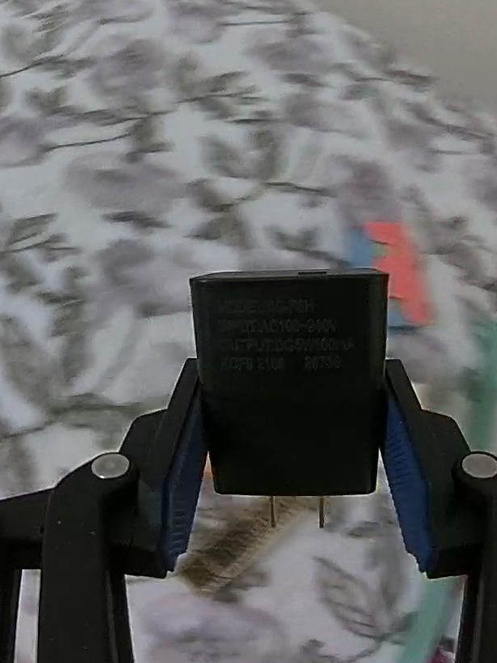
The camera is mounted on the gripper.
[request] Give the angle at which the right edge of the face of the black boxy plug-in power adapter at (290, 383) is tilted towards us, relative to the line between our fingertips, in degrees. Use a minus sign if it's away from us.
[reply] 1
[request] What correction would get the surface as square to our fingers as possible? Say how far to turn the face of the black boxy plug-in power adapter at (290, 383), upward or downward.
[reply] Turn it downward by 11 deg.
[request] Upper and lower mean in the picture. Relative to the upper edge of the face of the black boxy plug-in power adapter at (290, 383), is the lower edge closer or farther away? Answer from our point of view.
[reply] Farther away.
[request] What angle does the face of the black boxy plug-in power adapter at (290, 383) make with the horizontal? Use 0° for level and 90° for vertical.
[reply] 37 deg.
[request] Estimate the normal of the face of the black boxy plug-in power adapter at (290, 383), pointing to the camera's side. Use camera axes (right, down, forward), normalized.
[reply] (-0.08, 0.24, -0.97)
